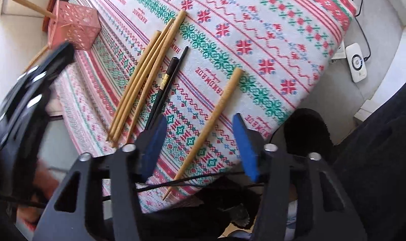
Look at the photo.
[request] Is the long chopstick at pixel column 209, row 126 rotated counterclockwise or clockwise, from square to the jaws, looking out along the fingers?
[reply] clockwise
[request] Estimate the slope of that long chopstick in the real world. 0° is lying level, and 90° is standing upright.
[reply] 1 degree
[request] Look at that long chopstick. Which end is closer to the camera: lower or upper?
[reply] upper
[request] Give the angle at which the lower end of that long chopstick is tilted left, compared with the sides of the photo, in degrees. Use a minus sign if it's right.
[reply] 30
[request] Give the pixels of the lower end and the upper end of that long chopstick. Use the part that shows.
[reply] column 175, row 180 and column 240, row 68
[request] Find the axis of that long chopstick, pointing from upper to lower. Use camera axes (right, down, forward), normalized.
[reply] x=-0.42, y=0.79, z=0.45
